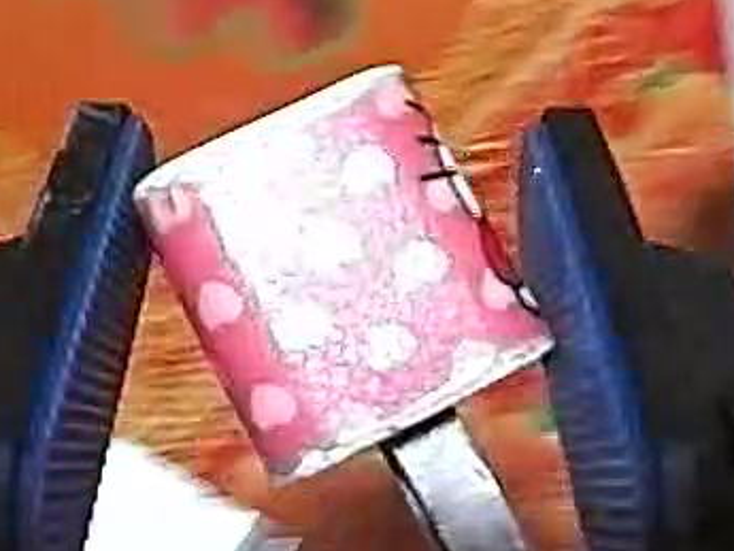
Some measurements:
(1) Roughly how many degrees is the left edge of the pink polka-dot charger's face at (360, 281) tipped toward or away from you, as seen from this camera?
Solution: 0 degrees
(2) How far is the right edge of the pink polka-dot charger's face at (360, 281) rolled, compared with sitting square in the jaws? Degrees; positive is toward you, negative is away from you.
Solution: 2
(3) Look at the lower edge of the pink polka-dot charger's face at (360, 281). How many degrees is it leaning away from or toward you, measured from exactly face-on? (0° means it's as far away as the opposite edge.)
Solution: Toward by 7 degrees
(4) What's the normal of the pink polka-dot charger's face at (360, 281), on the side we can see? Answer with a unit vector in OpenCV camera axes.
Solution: [0.00, -0.12, -0.99]
